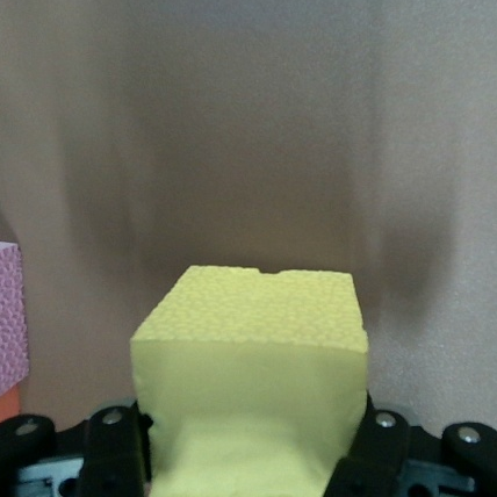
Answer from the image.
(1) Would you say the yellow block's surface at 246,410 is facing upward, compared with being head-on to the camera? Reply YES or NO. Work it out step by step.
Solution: Normal (right, down, forward): (-0.18, 0.29, -0.94)
Result: NO
